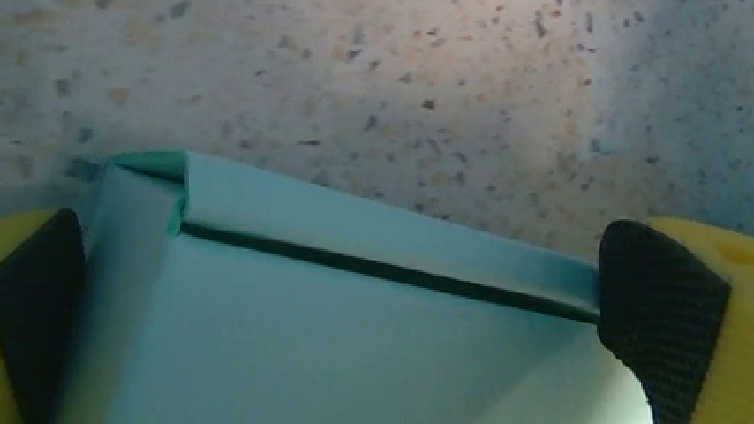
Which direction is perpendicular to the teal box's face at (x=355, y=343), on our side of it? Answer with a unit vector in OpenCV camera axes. (0.50, 0.30, -0.81)
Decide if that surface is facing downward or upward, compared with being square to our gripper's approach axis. Upward.
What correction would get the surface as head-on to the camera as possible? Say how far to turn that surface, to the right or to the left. Turn it to the left by 32°.
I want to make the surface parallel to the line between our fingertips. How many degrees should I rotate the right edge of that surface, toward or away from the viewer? Turn it toward the viewer by 29°.
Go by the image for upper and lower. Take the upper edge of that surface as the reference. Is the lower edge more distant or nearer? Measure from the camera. More distant.
